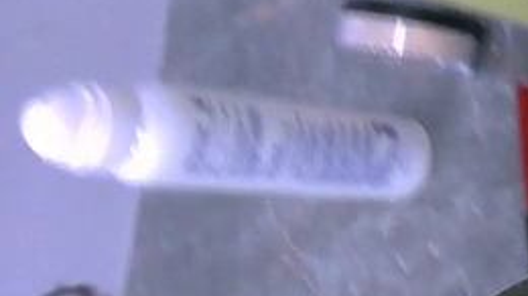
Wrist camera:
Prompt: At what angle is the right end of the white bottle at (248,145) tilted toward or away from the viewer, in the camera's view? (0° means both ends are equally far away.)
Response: 28° away

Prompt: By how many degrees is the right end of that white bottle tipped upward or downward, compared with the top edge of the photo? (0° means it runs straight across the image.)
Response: 6° down

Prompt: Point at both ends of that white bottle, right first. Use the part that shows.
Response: (430,163) and (19,122)

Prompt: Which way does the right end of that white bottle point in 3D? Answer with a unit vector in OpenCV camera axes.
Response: [0.88, 0.12, 0.46]

